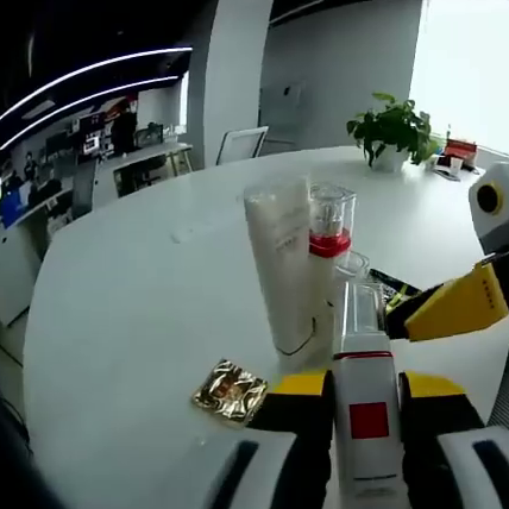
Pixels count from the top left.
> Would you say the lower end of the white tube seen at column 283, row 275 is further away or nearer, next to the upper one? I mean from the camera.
Further away.
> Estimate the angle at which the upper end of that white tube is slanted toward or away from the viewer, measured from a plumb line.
3 degrees away.
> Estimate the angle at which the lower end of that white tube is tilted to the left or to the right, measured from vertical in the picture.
7 degrees right.
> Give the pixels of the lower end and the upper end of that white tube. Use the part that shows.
column 299, row 369 and column 276, row 179
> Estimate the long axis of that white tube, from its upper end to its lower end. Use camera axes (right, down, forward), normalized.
(0.14, 0.87, 0.48)
